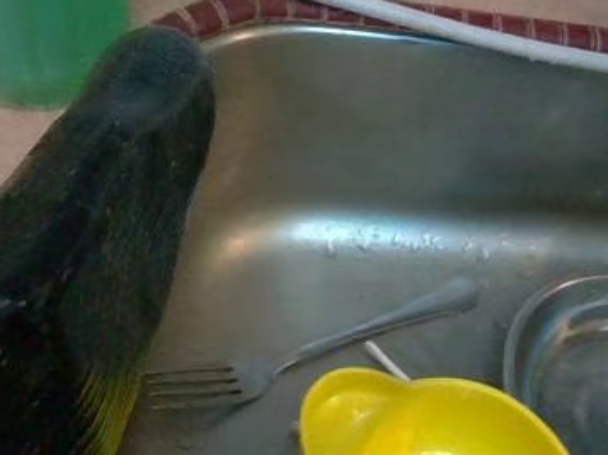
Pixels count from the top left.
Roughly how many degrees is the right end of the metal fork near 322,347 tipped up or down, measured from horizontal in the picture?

21° up

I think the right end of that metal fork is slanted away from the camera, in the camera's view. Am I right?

Yep

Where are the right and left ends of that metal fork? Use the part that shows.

479,286 and 148,414

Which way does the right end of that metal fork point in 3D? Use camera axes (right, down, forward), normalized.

(0.87, -0.21, 0.45)

